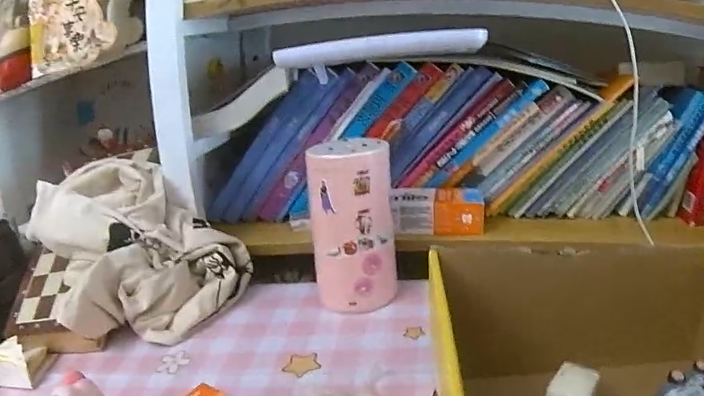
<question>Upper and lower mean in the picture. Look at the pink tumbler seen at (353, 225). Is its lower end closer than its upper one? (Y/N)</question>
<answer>N</answer>
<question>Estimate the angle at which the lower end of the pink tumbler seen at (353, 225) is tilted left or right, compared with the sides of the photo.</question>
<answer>right by 5°</answer>
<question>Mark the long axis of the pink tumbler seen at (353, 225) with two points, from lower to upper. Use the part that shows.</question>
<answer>(362, 312) and (347, 139)</answer>
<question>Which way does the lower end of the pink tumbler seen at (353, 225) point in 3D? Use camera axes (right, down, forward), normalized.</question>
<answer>(0.09, 0.96, 0.28)</answer>
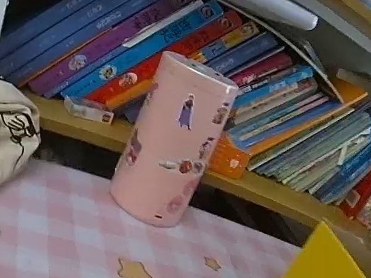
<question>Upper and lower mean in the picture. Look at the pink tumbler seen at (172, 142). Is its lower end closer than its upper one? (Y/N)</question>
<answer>N</answer>
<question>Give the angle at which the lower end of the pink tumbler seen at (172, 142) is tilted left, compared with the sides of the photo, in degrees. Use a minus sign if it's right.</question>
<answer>25</answer>
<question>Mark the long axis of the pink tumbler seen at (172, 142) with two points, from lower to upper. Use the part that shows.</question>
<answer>(136, 217) and (205, 66)</answer>
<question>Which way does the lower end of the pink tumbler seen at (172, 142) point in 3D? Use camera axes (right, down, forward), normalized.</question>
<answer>(-0.43, 0.86, 0.26)</answer>
